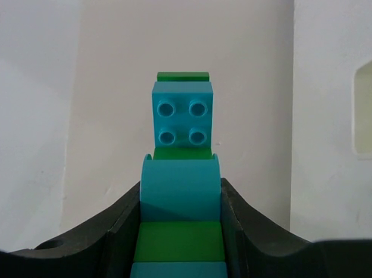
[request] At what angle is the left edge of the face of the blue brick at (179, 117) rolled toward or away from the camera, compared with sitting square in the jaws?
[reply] 0°.
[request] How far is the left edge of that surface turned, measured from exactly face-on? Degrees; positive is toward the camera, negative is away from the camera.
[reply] -3
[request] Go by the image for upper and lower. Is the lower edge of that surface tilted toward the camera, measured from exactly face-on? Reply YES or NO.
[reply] NO
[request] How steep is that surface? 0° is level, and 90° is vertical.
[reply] 88°.
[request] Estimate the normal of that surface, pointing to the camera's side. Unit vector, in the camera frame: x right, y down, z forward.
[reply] (-0.02, 0.33, -0.94)
